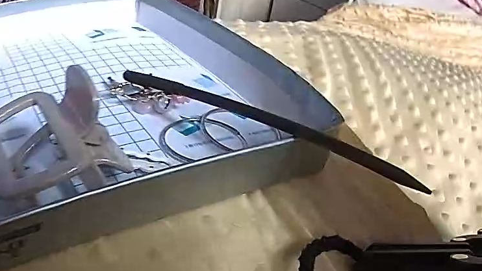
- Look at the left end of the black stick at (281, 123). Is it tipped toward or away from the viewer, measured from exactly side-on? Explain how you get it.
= Ends: left (123, 74); right (431, 193)
Axis, right to left (right, down, forward): (-0.80, -0.31, 0.52)
Result: Away
